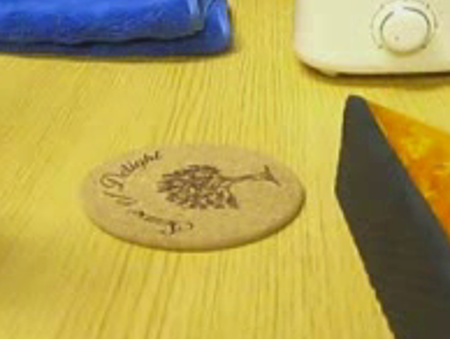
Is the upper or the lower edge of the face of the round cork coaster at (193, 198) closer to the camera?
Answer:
the lower edge
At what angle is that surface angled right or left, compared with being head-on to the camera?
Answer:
left by 2°
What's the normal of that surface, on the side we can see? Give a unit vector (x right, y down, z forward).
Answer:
x=-0.01, y=-0.82, z=-0.57
